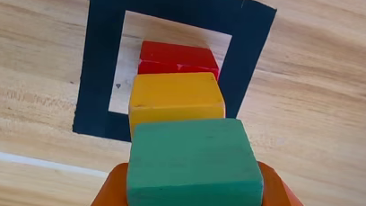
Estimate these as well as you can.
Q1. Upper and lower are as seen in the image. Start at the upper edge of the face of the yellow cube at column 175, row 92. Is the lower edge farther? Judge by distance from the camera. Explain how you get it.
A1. Normal (right, down, forward): [0.00, -0.88, -0.47]
Result: no

